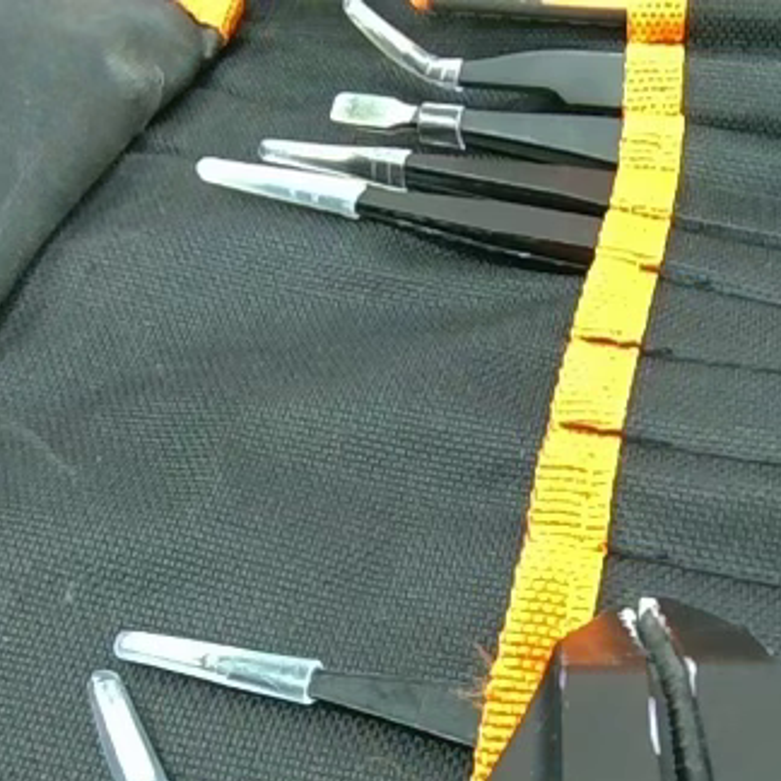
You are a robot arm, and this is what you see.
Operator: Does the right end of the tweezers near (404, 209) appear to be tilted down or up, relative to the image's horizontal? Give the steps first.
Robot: Ends: right (595, 250); left (198, 165)
Result: down
